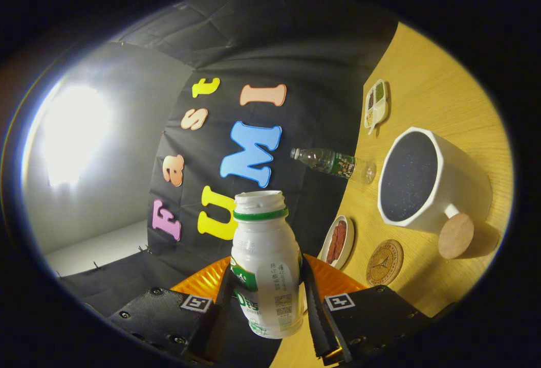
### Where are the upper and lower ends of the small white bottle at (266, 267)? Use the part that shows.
(261, 190) and (273, 339)

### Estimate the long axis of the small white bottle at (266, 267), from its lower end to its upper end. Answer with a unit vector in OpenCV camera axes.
x=-0.05, y=-0.99, z=0.14

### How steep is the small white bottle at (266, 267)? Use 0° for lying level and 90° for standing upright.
21 degrees

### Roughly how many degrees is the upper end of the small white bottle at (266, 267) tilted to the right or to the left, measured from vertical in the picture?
5 degrees to the left

